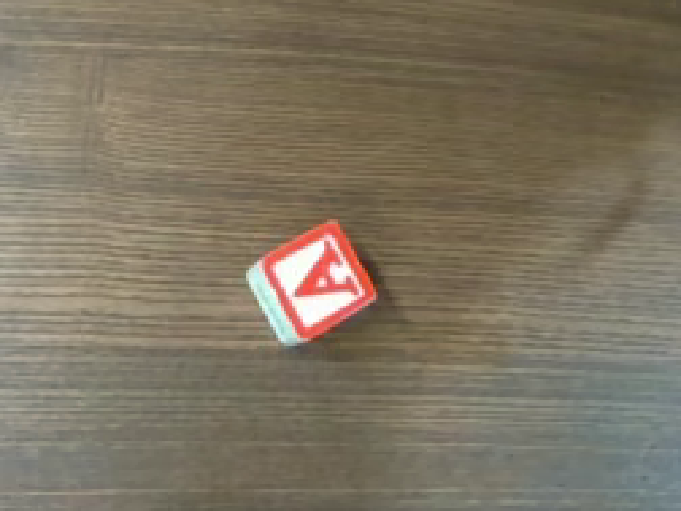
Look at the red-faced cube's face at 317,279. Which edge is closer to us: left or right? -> the left edge
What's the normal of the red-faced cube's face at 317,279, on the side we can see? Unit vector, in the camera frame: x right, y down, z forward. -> x=0.21, y=-0.14, z=-0.97
